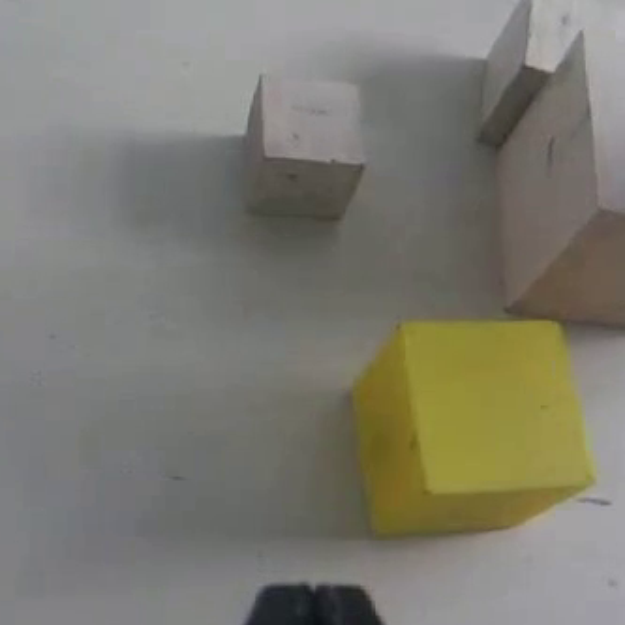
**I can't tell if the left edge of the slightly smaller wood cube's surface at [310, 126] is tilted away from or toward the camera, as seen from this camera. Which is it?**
Toward.

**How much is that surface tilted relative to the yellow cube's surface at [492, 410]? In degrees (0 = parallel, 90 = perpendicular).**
1°.

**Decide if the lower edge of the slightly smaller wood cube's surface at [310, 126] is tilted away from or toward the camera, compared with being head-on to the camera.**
Toward.

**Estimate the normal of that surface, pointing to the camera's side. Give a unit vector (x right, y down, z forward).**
[0.23, -0.44, -0.87]

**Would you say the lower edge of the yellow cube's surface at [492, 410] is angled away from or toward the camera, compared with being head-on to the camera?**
Toward.

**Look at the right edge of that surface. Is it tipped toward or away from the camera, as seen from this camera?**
Away.

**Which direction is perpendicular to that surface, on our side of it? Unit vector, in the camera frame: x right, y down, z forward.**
[0.21, -0.44, -0.87]

